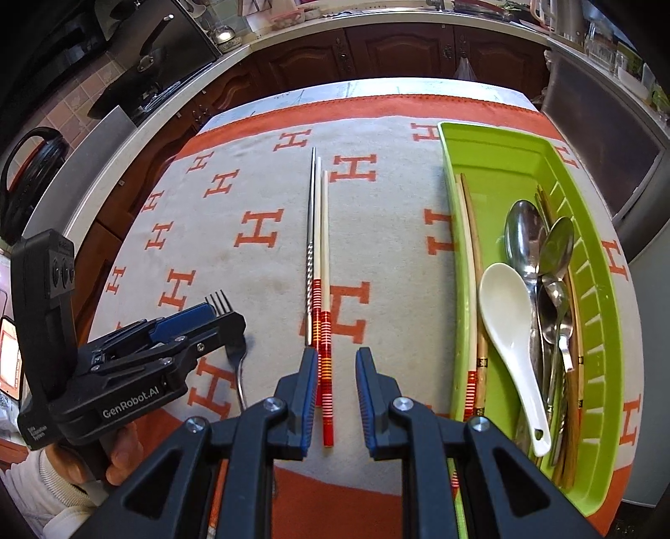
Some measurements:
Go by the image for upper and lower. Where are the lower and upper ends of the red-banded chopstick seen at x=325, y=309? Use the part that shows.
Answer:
x=328, y=447 and x=324, y=170
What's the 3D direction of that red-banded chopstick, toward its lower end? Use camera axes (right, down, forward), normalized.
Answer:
(0.03, 0.86, -0.51)
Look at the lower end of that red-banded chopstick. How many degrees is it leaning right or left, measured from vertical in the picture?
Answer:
1° right.
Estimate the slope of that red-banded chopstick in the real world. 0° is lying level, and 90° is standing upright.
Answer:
1°.
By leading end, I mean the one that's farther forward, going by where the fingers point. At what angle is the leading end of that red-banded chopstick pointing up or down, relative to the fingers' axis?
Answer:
49° up.
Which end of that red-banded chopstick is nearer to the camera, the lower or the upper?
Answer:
The lower end.
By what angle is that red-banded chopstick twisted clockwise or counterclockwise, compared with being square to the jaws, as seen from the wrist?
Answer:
2° counterclockwise.
